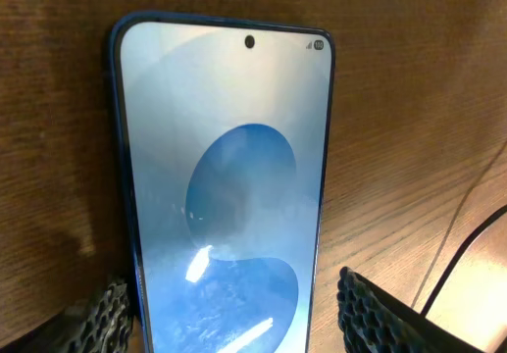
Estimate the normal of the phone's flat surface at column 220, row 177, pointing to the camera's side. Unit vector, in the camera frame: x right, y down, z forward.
[0.58, 0.26, -0.77]
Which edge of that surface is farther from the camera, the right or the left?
The right edge
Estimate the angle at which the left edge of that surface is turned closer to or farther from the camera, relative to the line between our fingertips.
33° closer to the camera
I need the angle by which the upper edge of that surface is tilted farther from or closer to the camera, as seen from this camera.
18° closer to the camera
